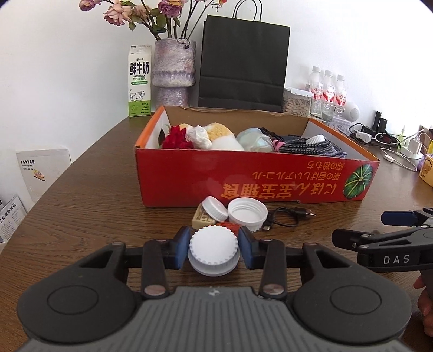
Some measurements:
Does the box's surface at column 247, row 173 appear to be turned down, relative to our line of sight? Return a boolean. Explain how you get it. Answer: Normal (right, down, forward): x=0.12, y=0.54, z=-0.83
Result: True
